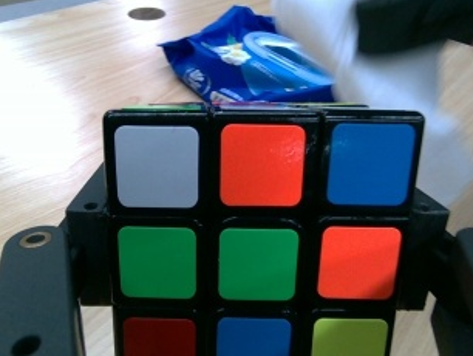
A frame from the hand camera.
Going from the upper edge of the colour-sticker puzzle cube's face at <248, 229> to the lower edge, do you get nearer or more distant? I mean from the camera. more distant
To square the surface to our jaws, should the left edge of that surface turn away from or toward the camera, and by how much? turn it toward the camera by 3°
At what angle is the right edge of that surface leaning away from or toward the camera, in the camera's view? away by 5°
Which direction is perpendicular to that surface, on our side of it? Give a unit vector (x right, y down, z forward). (0.04, 0.20, -0.98)
